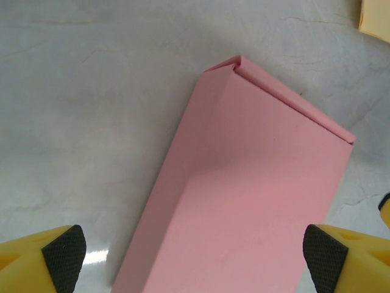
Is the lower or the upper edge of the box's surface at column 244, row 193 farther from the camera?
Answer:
the lower edge
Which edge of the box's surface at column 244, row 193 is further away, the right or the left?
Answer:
the right edge
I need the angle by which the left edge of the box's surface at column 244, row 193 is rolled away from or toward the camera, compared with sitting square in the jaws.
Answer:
toward the camera by 23°
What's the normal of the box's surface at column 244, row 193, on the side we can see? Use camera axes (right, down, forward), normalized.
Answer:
x=0.40, y=0.16, z=-0.90
